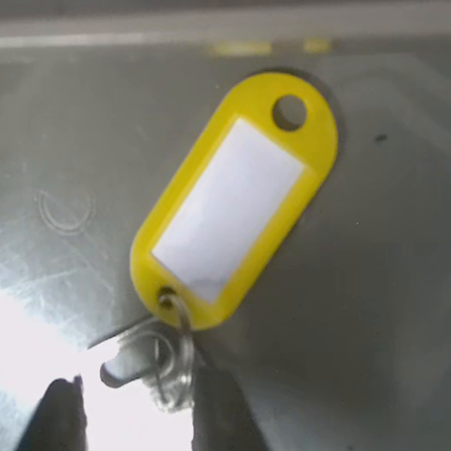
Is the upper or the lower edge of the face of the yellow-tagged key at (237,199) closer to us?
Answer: the upper edge
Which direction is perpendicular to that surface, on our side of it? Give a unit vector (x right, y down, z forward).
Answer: [-0.01, 0.29, -0.96]
